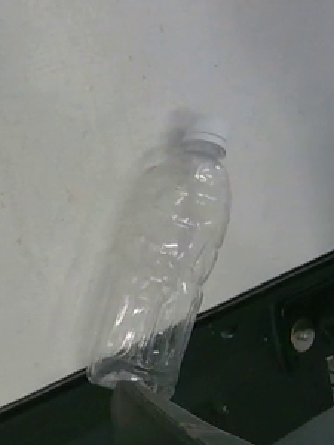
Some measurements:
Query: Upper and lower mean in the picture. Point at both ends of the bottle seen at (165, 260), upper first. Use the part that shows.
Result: (207, 117) and (125, 393)
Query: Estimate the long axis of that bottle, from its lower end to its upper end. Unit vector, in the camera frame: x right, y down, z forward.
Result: x=0.25, y=-0.92, z=0.31
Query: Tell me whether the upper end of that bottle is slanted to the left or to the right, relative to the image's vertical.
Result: to the right
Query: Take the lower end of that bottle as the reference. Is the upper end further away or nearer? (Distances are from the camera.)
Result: further away
